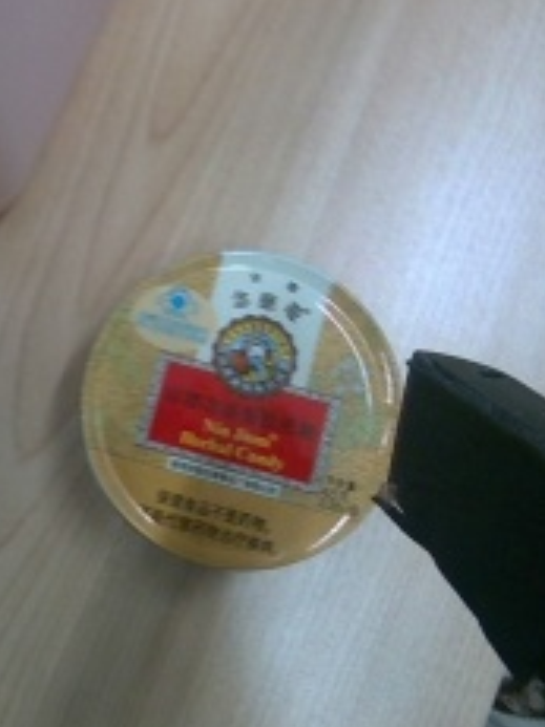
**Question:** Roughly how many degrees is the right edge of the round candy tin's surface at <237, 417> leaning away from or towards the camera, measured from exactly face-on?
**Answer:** Away by 8°

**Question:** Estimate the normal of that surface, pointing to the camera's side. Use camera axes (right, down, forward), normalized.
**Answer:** x=0.18, y=-0.12, z=-0.98

